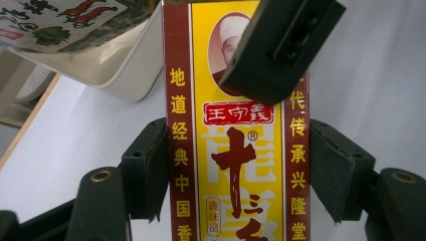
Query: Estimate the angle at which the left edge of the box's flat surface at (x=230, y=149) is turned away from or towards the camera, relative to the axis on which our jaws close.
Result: Away by 2 degrees
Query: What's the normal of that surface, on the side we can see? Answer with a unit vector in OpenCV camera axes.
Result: (-0.03, 0.04, -1.00)
